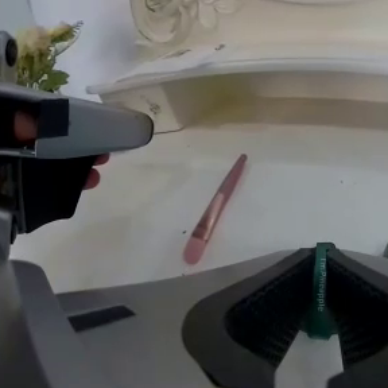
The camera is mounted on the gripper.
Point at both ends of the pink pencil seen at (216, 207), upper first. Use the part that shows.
(246, 155) and (186, 264)
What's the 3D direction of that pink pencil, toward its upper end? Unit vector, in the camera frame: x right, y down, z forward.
(0.51, -0.79, 0.35)
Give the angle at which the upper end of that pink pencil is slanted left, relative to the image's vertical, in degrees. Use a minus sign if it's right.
-29
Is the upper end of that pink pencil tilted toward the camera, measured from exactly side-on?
no
